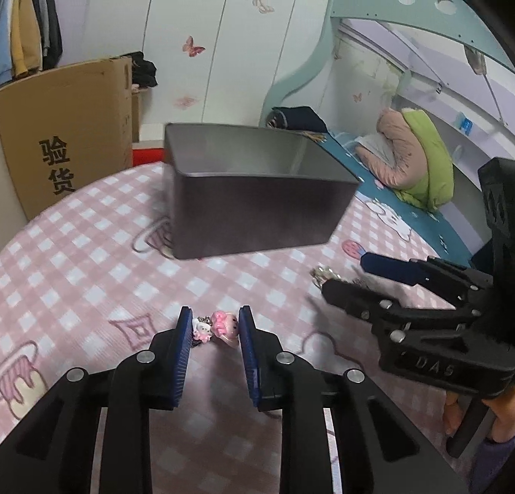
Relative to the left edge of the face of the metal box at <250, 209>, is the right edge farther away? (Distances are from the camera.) Yes
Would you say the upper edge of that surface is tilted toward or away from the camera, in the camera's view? Toward
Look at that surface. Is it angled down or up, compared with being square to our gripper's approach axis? Down
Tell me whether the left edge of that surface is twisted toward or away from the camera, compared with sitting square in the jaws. Toward
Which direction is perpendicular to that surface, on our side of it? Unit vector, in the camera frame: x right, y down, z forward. (0.35, 0.73, -0.59)
